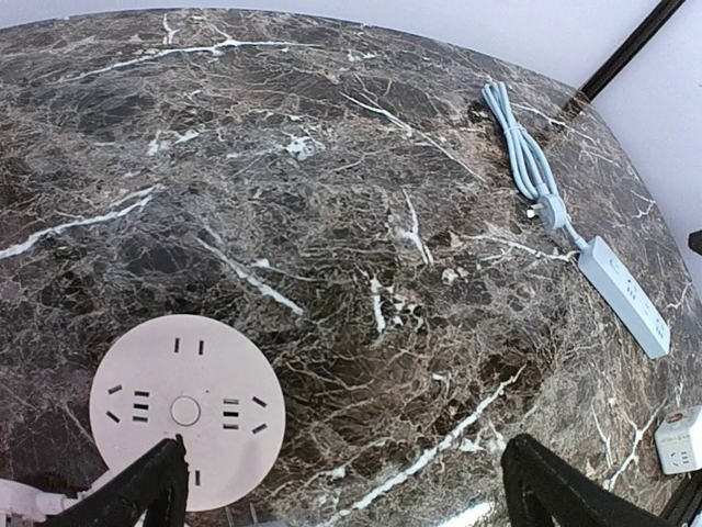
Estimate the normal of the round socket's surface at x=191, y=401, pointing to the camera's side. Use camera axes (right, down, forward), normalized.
(0.33, -0.44, -0.84)
